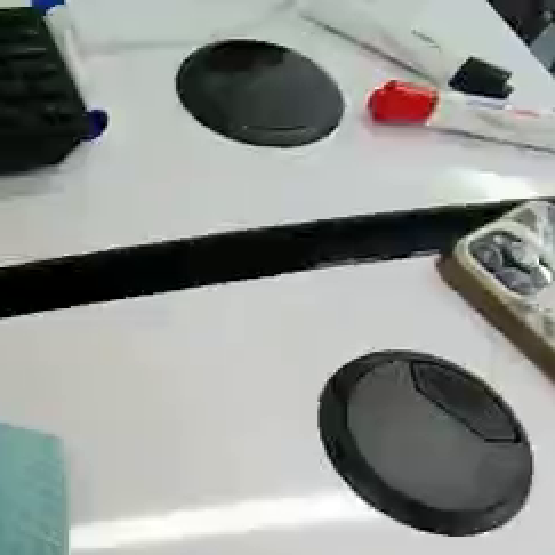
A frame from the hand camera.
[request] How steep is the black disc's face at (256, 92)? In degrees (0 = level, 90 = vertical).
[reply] 1 degree.
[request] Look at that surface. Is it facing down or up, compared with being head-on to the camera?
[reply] Up.
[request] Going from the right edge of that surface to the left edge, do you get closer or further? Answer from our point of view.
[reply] Closer.
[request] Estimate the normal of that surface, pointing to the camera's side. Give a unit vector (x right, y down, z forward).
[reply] x=0.45, y=-0.64, z=-0.62
